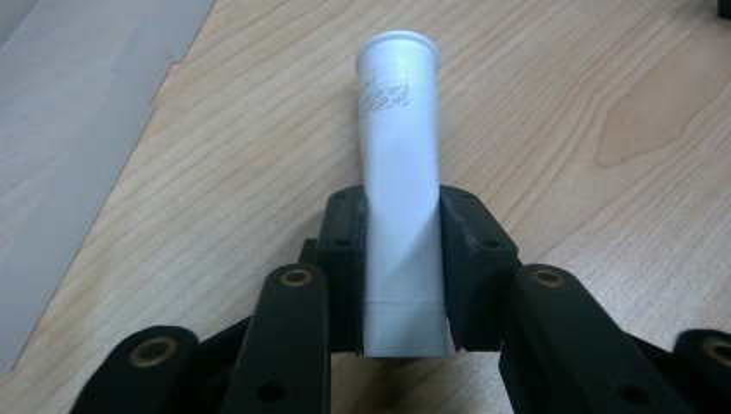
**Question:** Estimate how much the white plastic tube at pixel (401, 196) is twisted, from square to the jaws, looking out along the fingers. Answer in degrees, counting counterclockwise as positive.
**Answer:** 1

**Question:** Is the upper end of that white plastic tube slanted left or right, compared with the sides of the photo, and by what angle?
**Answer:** 2 degrees left

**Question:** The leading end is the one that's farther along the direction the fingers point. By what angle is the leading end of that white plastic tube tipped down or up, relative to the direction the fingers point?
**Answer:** 62 degrees up

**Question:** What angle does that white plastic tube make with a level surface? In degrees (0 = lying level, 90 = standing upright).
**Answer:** 11 degrees

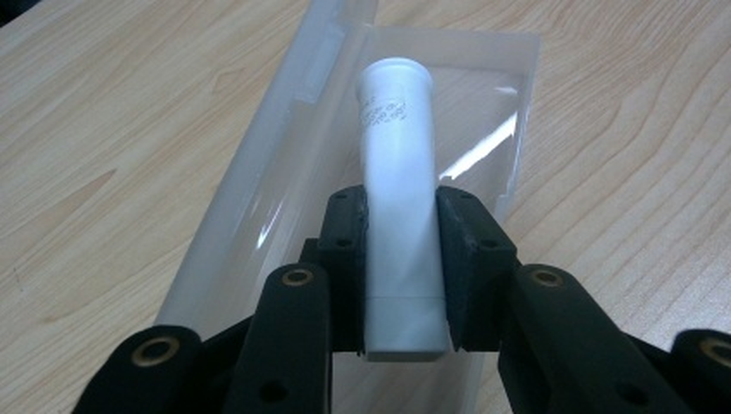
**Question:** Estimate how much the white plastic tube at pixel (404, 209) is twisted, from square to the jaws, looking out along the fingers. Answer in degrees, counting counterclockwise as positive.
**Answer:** -3

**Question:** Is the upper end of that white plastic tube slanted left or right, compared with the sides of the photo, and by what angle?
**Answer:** 1 degree right

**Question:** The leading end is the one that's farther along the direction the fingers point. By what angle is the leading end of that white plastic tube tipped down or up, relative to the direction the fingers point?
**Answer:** 52 degrees up

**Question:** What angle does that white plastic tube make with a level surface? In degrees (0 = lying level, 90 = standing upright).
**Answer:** 3 degrees

